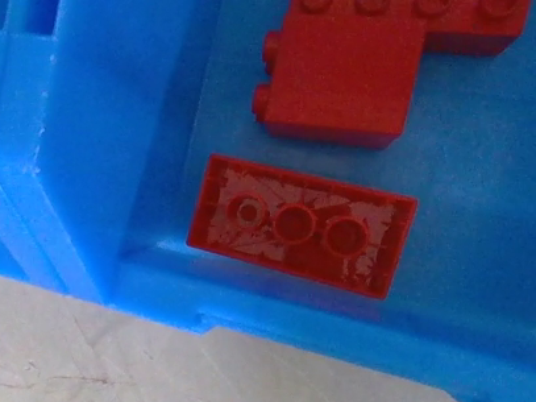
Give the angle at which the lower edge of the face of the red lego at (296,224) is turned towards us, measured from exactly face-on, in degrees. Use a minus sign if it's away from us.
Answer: 6
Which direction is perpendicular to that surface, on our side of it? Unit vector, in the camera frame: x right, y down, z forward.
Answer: [-0.02, -0.15, -0.99]
